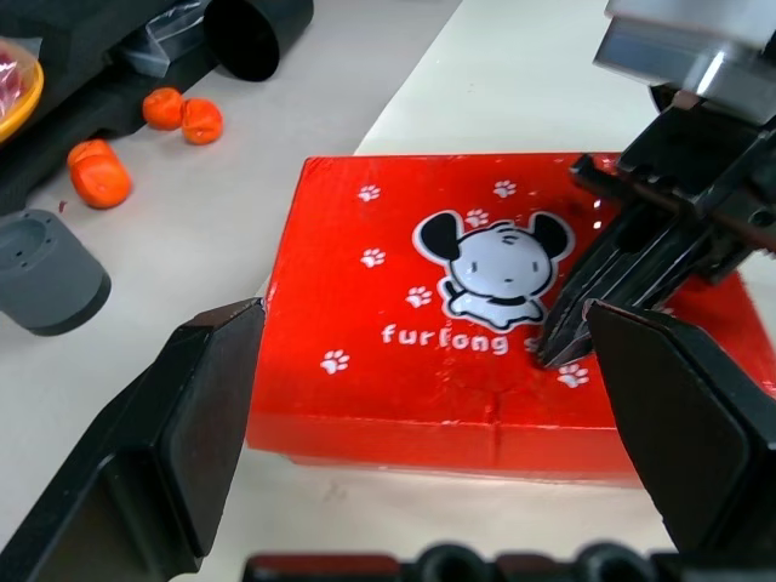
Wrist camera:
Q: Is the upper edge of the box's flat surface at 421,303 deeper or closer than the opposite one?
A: Deeper.
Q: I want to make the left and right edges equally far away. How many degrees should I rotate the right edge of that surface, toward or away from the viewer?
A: Turn it 3° away from the viewer.
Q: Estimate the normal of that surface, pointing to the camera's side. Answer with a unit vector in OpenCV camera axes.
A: (-0.10, -0.57, -0.82)
